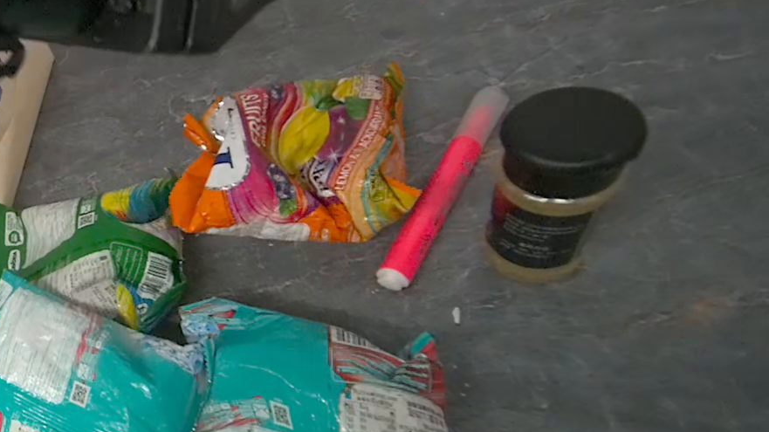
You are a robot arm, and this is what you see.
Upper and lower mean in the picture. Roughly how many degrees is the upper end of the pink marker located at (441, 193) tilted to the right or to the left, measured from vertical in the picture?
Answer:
29 degrees to the right
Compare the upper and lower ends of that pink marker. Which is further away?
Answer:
The upper end
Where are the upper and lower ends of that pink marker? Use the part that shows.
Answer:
(499, 87) and (389, 289)
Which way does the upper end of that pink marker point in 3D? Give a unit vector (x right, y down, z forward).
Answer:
[0.37, -0.80, 0.48]
